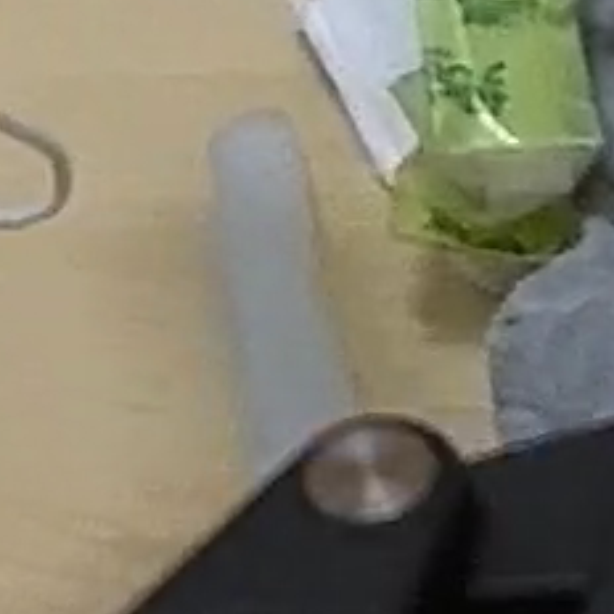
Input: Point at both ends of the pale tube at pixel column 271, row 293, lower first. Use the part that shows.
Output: column 305, row 474 and column 245, row 110
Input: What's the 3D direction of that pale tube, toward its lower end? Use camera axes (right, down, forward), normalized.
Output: x=0.10, y=0.70, z=-0.71
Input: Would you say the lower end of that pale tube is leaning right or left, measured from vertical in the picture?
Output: right
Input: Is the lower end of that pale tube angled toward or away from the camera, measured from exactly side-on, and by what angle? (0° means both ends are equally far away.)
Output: toward by 46°
